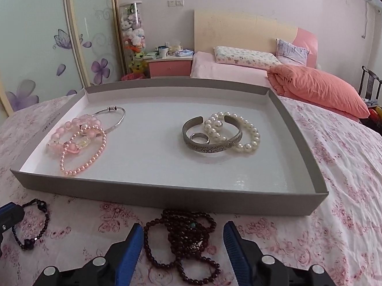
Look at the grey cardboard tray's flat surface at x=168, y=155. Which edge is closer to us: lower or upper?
the lower edge
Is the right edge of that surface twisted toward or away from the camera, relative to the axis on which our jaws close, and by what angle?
2 degrees toward the camera
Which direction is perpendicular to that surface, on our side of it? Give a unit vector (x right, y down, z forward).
x=0.00, y=-0.76, z=-0.65
